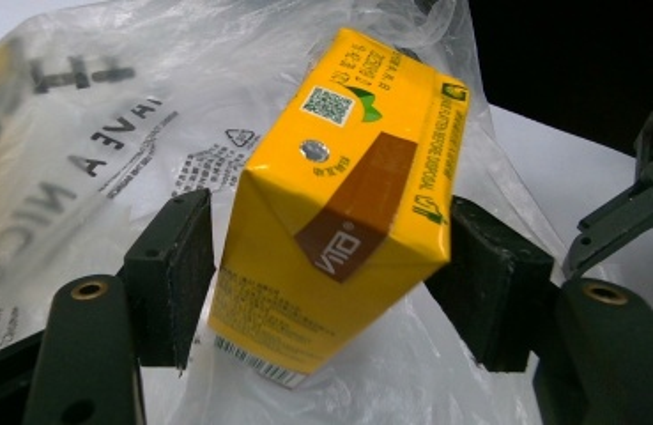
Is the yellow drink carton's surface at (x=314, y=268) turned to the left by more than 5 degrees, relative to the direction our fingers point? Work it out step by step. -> Normal (right, down, forward): x=-0.27, y=0.68, z=-0.68
Fingers: x=-0.12, y=-0.32, z=0.94
Result: Yes
